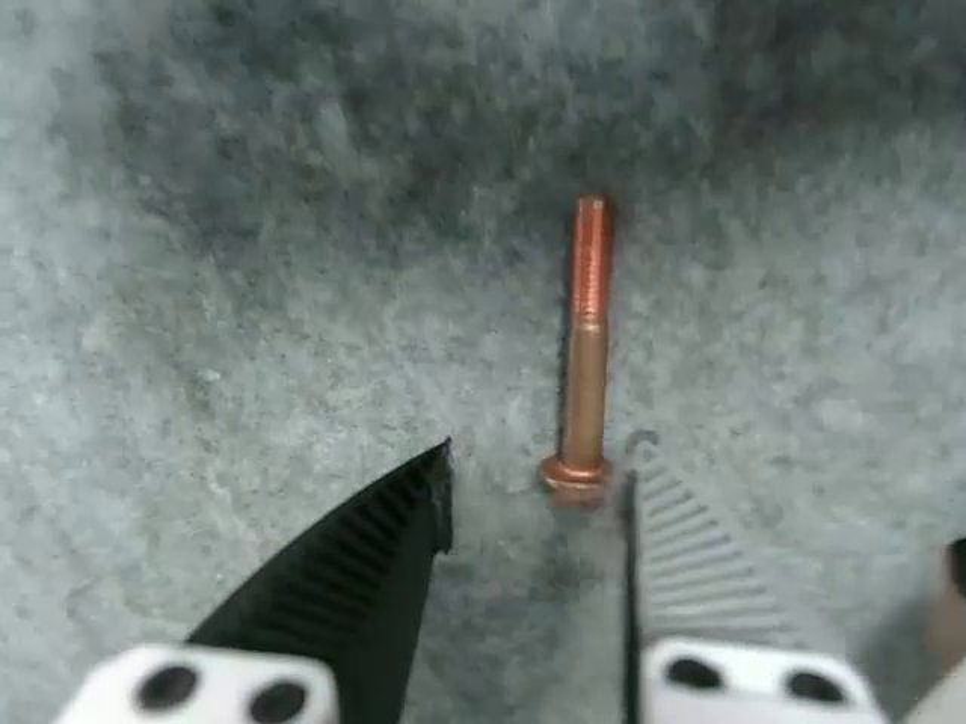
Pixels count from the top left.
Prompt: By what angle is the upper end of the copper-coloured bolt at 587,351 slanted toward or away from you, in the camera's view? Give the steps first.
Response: Ends: upper 598,195; lower 577,505
Axis, lower to upper (right, down, forward): (0.02, -0.96, -0.27)
Result: 15° toward me

